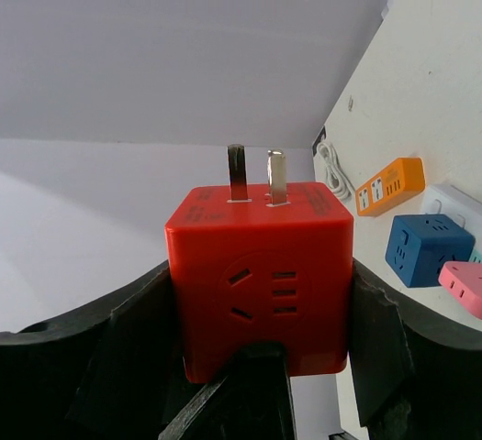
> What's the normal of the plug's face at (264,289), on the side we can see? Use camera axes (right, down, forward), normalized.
x=-0.02, y=0.30, z=-0.95
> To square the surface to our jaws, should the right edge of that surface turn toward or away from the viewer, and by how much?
Turn it 5 degrees toward the viewer.
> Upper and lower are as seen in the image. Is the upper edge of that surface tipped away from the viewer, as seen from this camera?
No.
